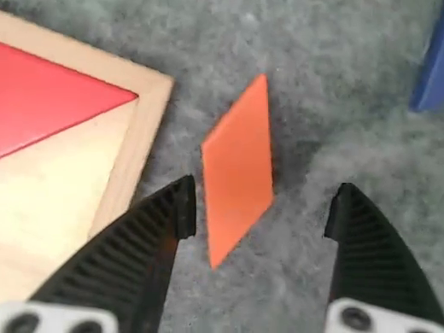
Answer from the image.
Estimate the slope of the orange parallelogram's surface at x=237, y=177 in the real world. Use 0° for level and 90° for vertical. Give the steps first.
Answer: Normal (right, down, forward): [0.23, 0.23, -0.95]
Up: [0.08, 0.25, -0.97]
Result: 8°
